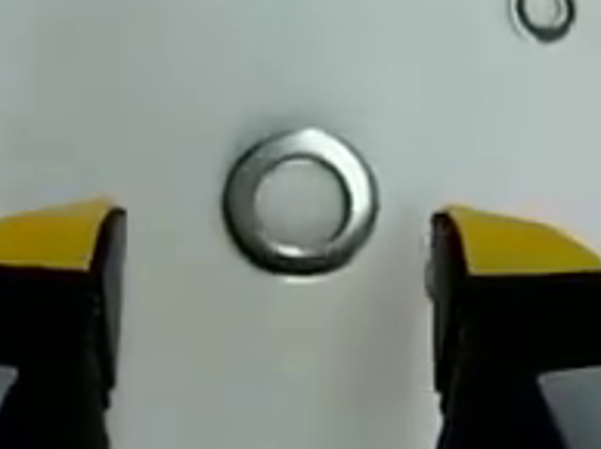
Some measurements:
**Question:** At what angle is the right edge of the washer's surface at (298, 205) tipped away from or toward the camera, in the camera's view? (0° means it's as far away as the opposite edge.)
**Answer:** 3 degrees away from the camera.

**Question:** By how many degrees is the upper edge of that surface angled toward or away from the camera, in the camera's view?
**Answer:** 2 degrees toward the camera.

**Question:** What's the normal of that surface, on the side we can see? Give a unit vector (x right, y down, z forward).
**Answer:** x=0.05, y=0.06, z=-1.00

